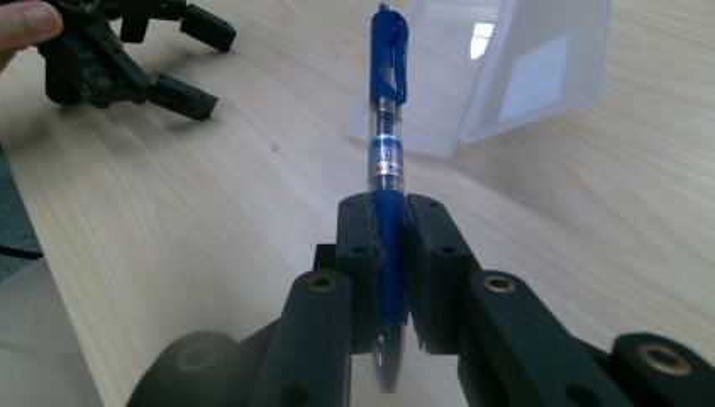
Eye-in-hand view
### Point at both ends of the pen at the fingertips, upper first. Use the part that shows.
(386, 2) and (391, 392)

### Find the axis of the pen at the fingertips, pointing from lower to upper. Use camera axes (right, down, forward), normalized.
(0.02, -0.92, 0.38)

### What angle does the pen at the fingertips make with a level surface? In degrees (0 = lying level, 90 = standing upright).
9°

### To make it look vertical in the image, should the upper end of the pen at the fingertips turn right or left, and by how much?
turn it 1° right

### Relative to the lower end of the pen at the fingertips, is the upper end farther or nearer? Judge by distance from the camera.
farther

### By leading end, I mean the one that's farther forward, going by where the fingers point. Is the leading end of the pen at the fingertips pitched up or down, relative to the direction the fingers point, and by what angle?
50° up

